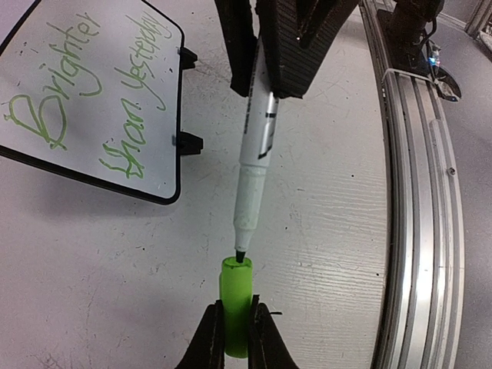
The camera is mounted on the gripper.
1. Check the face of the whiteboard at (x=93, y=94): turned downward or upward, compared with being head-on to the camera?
Upward
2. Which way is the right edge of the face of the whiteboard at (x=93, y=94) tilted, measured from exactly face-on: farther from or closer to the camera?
Farther from the camera
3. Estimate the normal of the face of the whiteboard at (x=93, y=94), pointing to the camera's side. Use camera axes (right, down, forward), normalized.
[0.81, -0.31, -0.50]
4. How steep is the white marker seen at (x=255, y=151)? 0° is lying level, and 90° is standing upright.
33 degrees
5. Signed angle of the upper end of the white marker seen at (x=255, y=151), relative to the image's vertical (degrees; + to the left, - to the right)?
-6
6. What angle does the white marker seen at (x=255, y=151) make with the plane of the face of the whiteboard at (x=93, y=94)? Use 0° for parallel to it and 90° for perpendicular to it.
29 degrees
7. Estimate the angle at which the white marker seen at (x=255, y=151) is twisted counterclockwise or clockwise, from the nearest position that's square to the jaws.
Clockwise by 7 degrees
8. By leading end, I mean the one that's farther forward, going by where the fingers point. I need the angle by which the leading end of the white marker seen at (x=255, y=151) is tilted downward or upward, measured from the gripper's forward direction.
Upward by 73 degrees
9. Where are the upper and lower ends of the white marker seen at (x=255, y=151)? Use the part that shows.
(x=266, y=41) and (x=241, y=262)
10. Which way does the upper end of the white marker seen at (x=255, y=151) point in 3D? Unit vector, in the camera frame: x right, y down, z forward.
[0.11, -0.98, -0.16]
